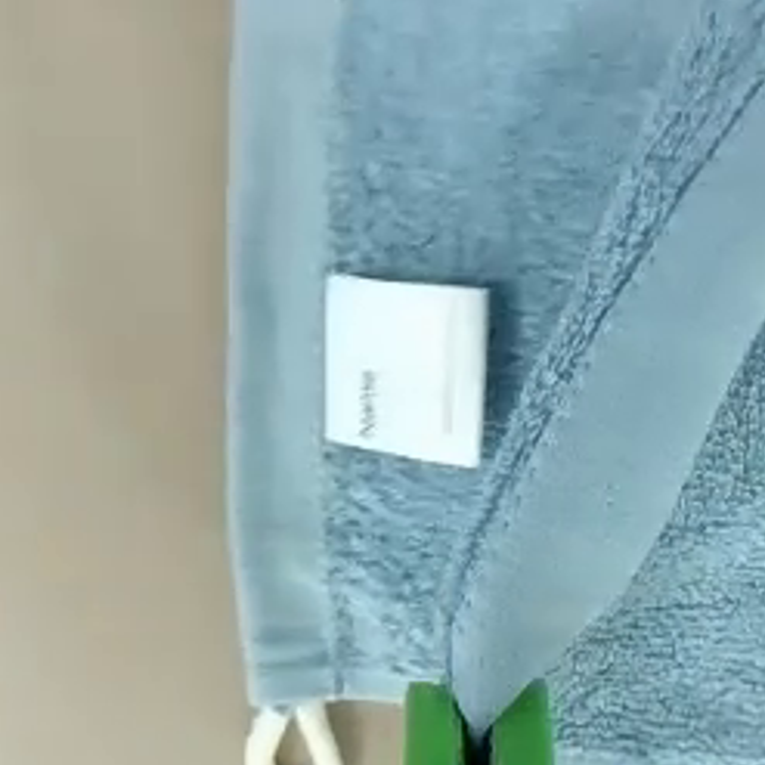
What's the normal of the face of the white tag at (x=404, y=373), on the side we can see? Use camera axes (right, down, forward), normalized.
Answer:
[-0.29, 0.30, -0.91]
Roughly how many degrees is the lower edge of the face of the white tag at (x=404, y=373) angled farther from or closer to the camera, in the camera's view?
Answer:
18 degrees farther
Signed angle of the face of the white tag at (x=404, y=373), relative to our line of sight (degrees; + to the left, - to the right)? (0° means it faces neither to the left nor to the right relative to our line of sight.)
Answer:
16
